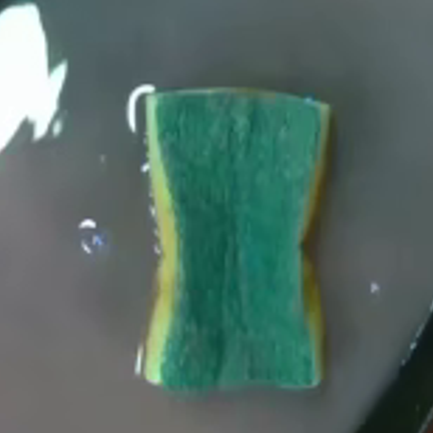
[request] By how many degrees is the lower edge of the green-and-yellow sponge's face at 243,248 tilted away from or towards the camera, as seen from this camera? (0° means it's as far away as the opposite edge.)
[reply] 7° away
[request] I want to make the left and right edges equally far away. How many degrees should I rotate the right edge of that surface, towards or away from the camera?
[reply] turn it 1° away from the camera
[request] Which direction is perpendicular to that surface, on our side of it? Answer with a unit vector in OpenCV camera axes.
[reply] (-0.04, 0.09, -1.00)
